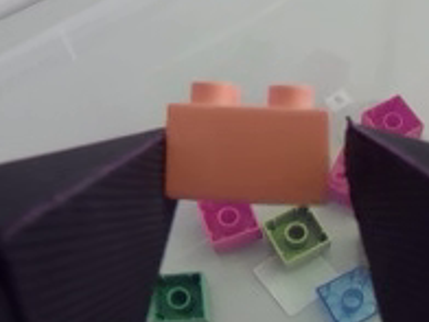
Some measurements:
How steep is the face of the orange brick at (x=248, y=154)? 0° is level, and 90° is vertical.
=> 36°
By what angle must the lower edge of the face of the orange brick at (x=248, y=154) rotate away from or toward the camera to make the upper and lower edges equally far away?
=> turn it 6° toward the camera
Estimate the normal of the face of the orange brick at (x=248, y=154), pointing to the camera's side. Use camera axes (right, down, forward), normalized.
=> (-0.02, 0.11, -0.99)
